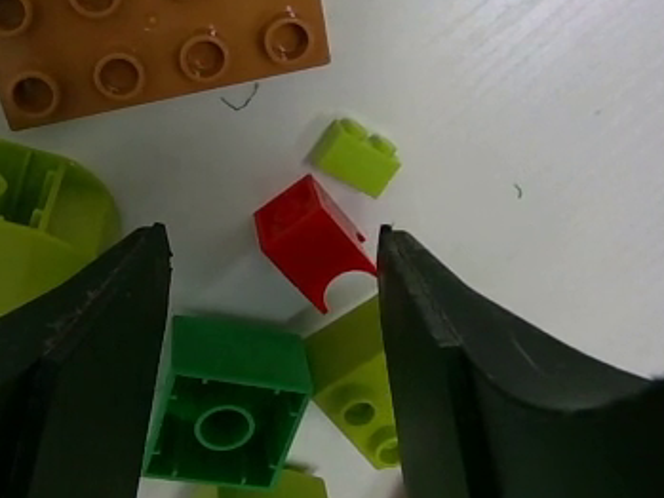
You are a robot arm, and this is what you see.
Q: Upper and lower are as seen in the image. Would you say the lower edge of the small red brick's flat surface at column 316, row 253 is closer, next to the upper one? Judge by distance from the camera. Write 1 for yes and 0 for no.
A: 0
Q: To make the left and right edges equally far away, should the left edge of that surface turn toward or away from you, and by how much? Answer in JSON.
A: {"turn": "away", "degrees": 8}
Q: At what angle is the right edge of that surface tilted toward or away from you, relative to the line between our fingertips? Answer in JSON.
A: {"direction": "away", "degrees": 6}
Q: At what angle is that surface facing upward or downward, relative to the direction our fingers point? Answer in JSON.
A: {"direction": "up", "degrees": 30}
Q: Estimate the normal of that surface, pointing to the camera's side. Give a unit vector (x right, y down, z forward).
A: [0.14, 0.45, -0.88]
